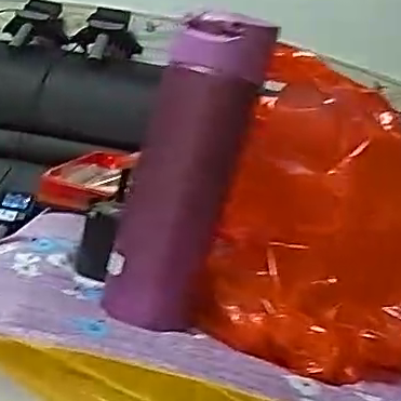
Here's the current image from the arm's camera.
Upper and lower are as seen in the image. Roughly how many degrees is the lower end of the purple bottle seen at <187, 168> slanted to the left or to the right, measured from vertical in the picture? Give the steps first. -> Ends: lower <142, 326>; upper <234, 13>
Result: 16° to the left
